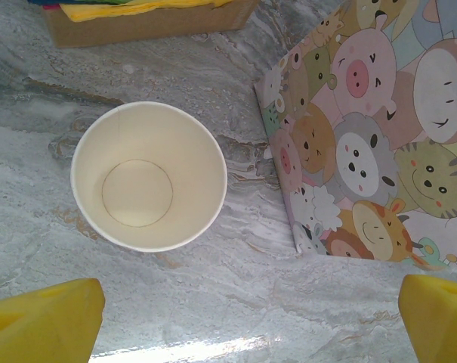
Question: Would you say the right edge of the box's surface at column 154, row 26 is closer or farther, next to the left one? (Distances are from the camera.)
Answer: farther

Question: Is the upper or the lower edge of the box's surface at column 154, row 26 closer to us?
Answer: the upper edge

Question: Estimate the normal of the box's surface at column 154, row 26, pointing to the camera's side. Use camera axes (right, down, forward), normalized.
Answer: [0.31, 0.95, 0.10]

